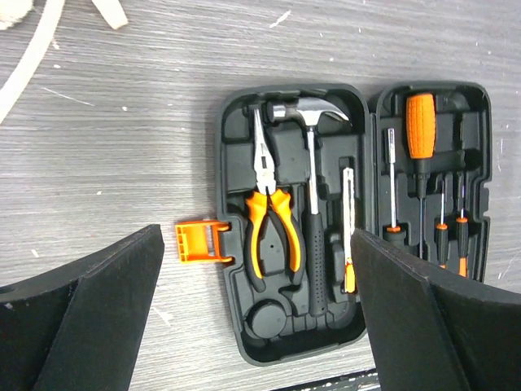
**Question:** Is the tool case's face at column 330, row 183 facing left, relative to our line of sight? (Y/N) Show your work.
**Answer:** Normal (right, down, forward): x=0.29, y=0.15, z=-0.95
Result: N

